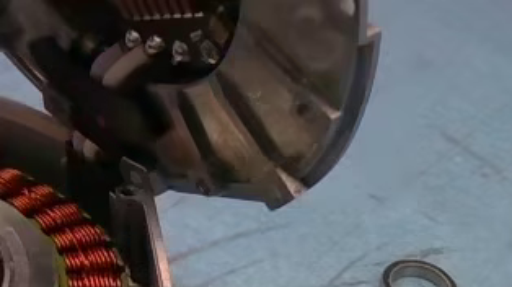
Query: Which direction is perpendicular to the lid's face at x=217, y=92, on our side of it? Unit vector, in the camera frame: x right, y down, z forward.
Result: (-0.39, 0.39, -0.83)
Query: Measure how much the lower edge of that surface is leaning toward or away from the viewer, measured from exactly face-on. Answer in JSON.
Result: {"direction": "away", "degrees": 22}
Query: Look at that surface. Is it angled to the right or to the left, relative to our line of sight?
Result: left
